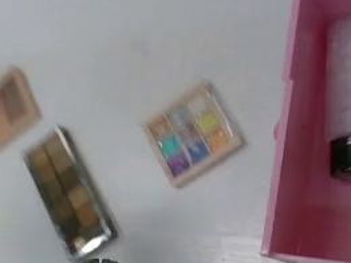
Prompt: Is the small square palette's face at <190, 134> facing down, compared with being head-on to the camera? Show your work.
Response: Normal (right, down, forward): x=-0.38, y=-0.28, z=-0.88
Result: Nope.

